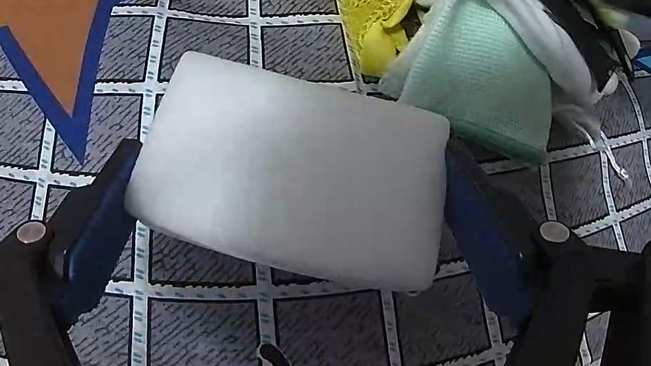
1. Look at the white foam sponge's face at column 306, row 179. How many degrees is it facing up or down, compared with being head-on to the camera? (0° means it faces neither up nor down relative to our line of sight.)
up by 13 degrees
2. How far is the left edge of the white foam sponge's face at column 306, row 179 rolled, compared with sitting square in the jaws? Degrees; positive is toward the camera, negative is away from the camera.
4
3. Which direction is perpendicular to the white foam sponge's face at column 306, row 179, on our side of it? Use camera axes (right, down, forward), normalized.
x=0.16, y=-0.21, z=-0.96
